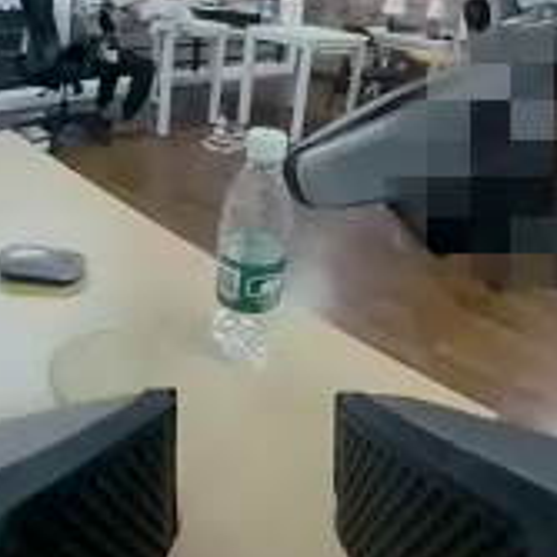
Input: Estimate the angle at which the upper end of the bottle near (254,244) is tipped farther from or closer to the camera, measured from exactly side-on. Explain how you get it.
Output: Ends: upper (269,128); lower (238,362)
Axis, lower to upper (right, down, forward): [0.14, -0.89, -0.43]
Result: 23° closer to the camera
